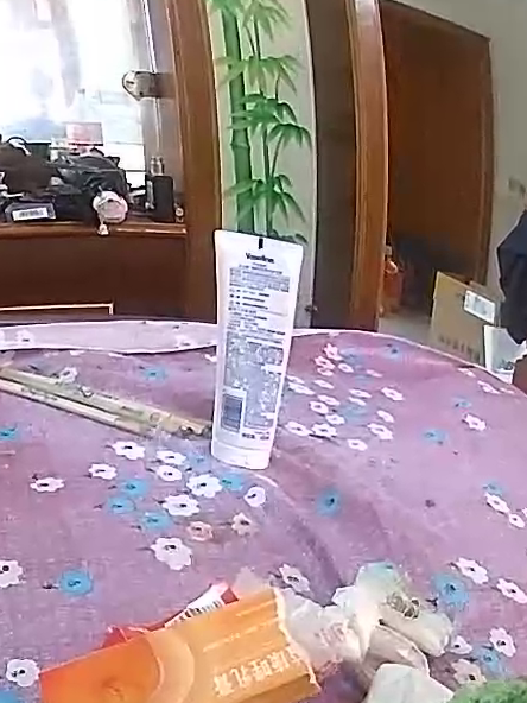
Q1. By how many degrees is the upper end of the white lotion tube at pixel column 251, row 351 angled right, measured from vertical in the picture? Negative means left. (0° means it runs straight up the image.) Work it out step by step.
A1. Ends: upper column 258, row 234; lower column 238, row 467
Result: 5

